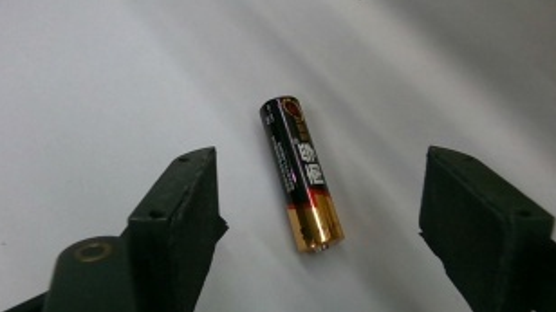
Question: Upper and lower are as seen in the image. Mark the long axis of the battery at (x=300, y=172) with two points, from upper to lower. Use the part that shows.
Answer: (x=278, y=97) and (x=322, y=250)

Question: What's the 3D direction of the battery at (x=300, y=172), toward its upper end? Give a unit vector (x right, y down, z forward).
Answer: x=-0.25, y=-0.91, z=0.33

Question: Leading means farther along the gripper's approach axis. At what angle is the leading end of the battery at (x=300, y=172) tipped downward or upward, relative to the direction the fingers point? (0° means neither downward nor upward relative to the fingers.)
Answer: 53° up

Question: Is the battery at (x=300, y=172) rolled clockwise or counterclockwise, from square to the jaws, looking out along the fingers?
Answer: CCW

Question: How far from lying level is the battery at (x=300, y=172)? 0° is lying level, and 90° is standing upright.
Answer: 2°

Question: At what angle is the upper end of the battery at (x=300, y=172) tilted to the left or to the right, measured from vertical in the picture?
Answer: 16° left

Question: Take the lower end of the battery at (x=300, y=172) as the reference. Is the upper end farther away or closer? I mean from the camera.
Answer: Farther away

